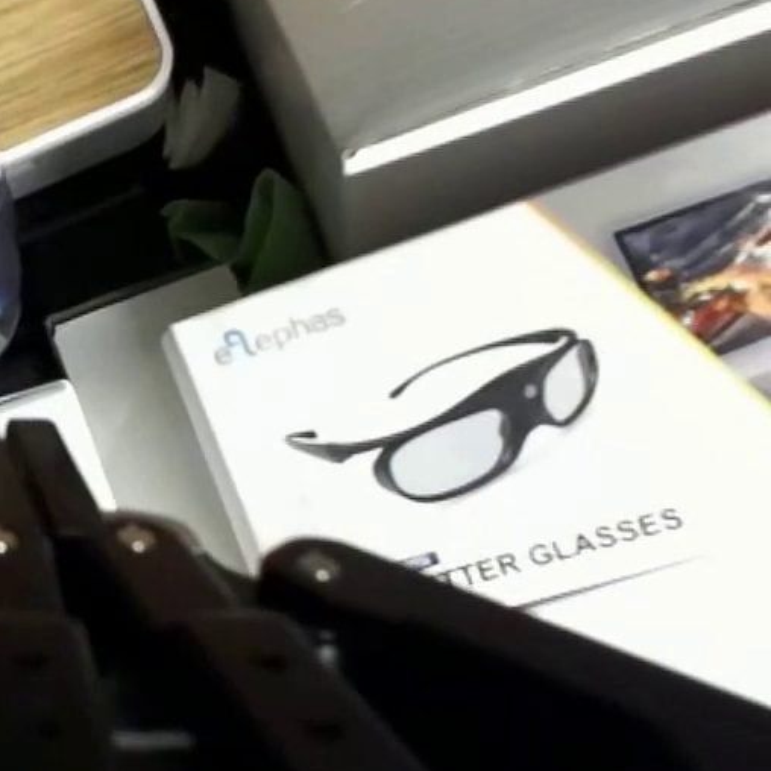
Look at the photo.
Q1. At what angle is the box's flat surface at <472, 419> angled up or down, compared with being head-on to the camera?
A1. 2 deg up.

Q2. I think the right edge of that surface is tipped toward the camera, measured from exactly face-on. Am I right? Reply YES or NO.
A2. NO

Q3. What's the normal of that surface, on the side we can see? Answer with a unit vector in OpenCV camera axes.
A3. x=0.15, y=-0.06, z=-0.99

